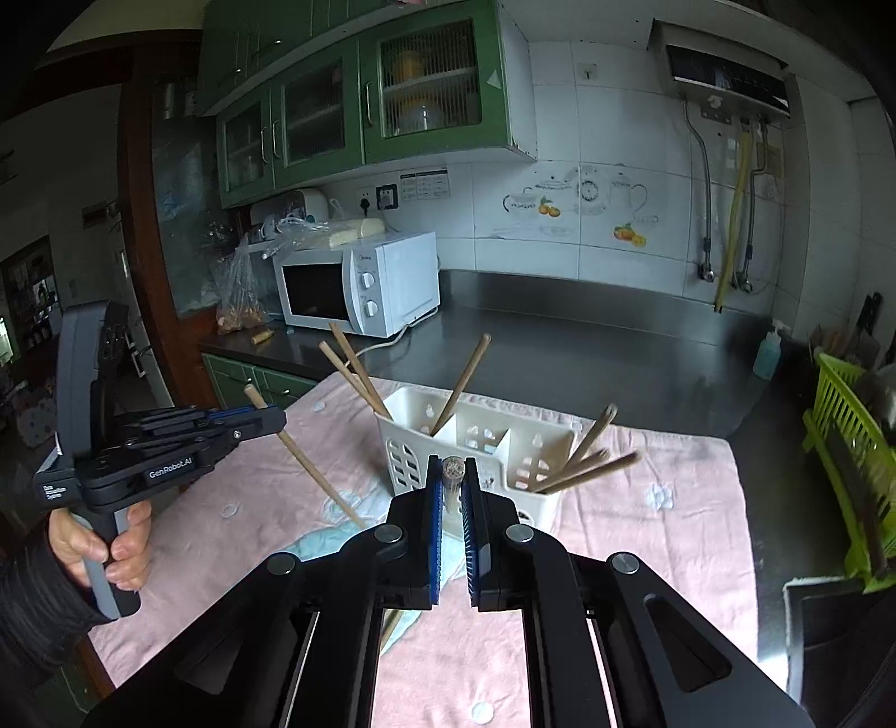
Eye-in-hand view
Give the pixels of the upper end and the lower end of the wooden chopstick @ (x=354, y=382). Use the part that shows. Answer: (x=319, y=342) and (x=389, y=421)
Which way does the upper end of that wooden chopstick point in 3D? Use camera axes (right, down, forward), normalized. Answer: x=-0.55, y=-0.73, z=-0.39
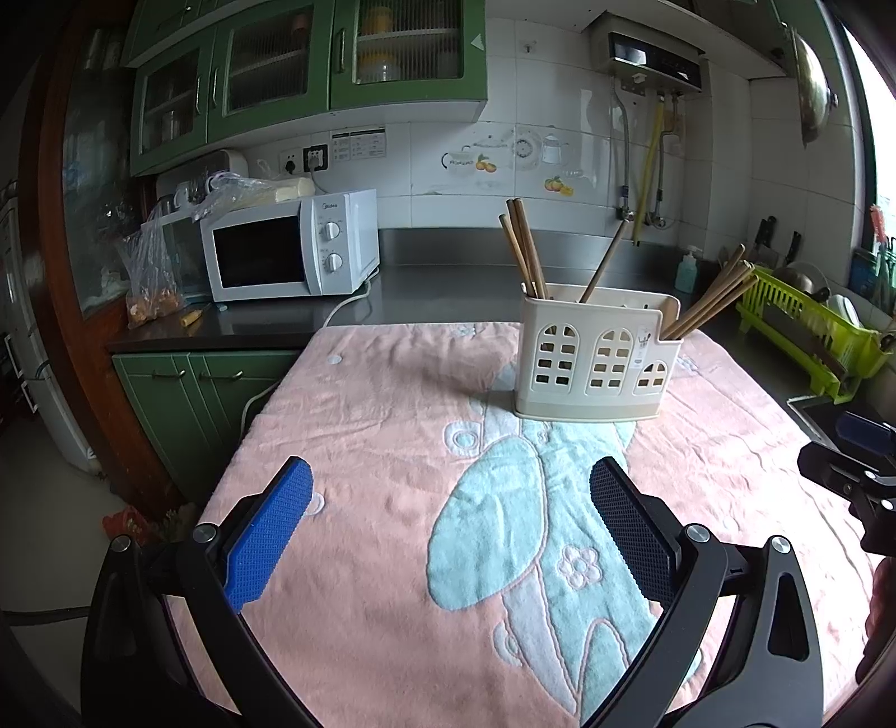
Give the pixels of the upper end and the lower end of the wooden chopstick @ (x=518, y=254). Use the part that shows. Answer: (x=502, y=214) and (x=533, y=295)
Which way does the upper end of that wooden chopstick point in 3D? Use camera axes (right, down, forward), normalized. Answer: x=-0.42, y=-0.64, z=-0.65
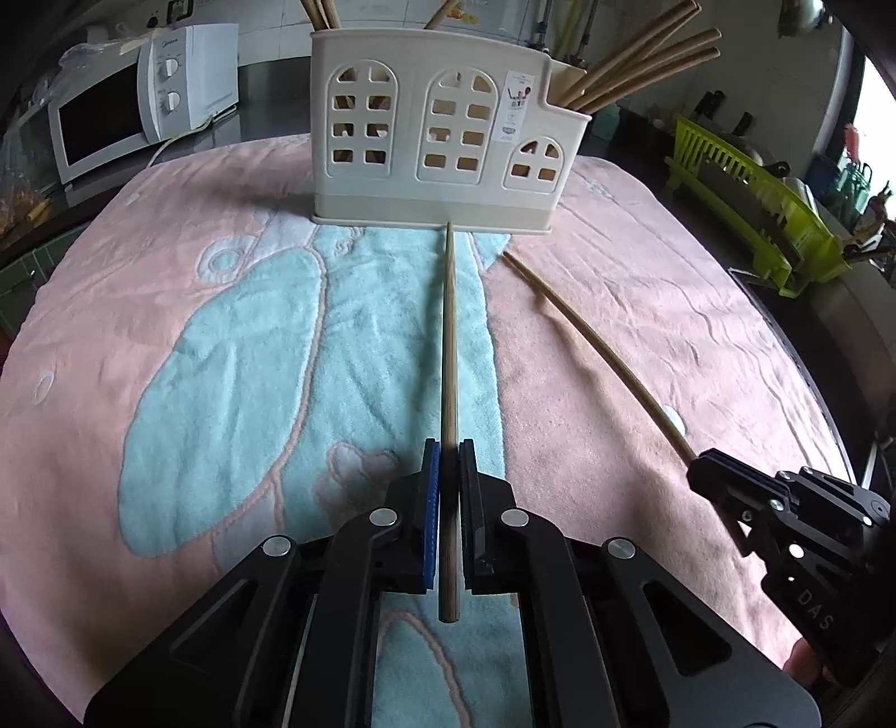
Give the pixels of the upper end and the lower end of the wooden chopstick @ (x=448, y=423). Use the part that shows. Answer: (x=449, y=222) and (x=449, y=623)
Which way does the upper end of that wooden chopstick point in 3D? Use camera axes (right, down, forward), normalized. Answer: x=0.00, y=-0.75, z=0.66
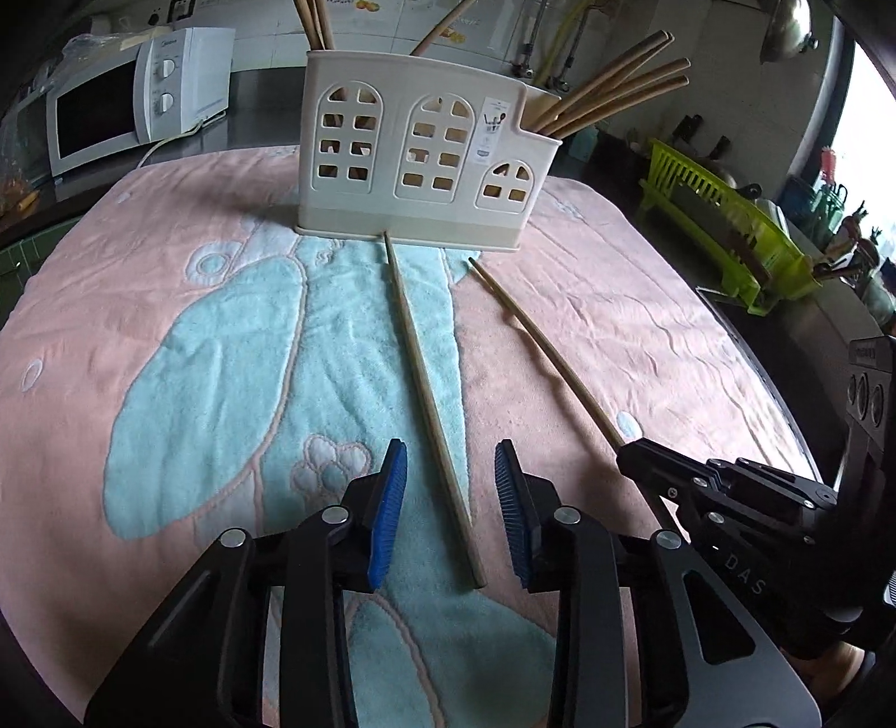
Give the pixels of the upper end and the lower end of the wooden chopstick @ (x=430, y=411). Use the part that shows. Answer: (x=385, y=231) and (x=482, y=587)
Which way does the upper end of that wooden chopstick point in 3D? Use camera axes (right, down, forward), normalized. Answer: x=-0.26, y=-0.78, z=0.56
